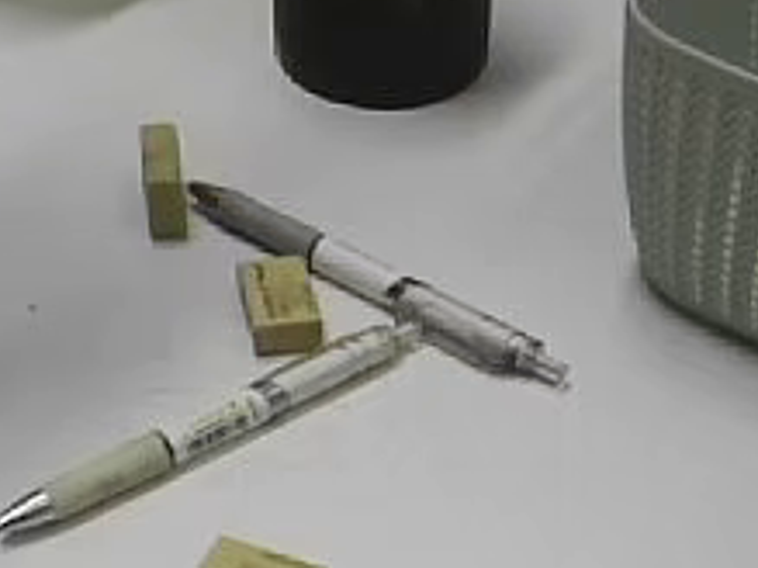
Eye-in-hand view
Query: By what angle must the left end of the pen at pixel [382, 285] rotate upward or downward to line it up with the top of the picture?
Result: turn it 28° down
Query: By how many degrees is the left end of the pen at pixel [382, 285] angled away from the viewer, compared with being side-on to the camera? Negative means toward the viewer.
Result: 29
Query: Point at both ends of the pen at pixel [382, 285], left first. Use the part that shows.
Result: [190, 185] and [566, 381]
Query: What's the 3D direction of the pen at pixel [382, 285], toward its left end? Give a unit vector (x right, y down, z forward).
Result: [-0.78, -0.39, 0.48]
